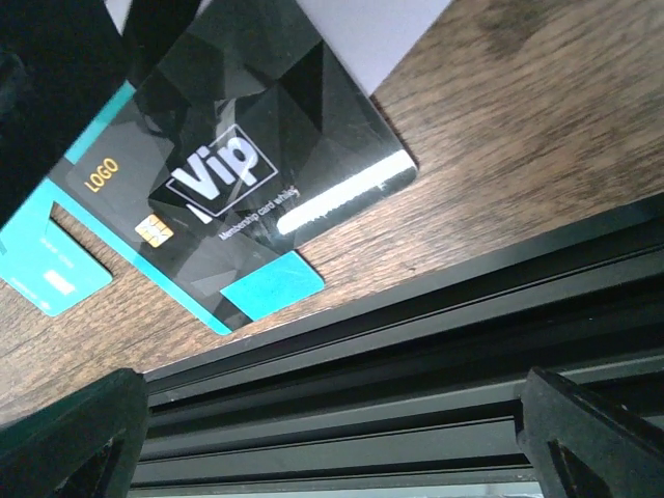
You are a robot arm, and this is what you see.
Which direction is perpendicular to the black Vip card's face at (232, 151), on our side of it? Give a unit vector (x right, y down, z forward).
x=-0.24, y=0.60, z=-0.77
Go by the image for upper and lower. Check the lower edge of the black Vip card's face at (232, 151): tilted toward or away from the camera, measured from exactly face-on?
Away
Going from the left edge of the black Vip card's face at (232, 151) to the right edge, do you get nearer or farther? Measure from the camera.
Nearer
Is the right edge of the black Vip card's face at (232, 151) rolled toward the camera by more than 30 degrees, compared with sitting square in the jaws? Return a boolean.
False
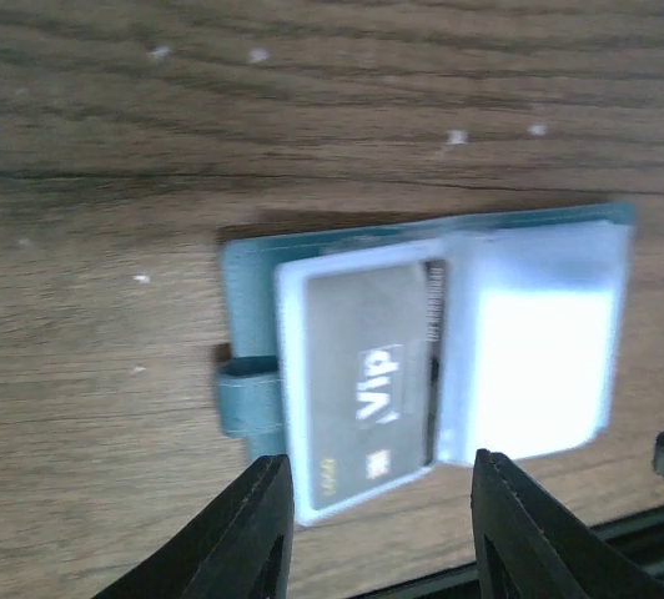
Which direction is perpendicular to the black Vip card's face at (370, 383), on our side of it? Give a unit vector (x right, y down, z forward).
x=0.42, y=0.30, z=-0.86
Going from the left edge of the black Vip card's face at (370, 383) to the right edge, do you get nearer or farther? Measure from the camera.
Farther
